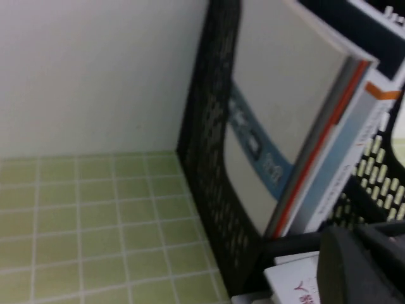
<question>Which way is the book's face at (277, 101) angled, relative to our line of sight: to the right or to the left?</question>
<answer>Left.</answer>
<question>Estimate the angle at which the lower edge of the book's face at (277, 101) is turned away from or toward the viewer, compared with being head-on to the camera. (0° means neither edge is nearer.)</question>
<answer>Away by 3 deg.</answer>
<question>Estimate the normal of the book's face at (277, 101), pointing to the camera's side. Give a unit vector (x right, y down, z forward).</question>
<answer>(-0.94, 0.08, -0.34)</answer>
